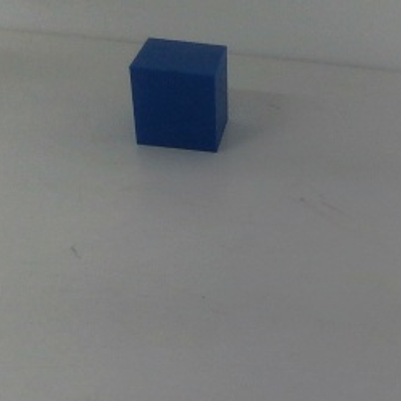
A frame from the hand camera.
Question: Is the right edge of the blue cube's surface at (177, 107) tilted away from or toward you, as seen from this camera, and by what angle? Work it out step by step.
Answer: Normal (right, down, forward): (-0.13, 0.60, -0.79)
Result: 11° toward me.

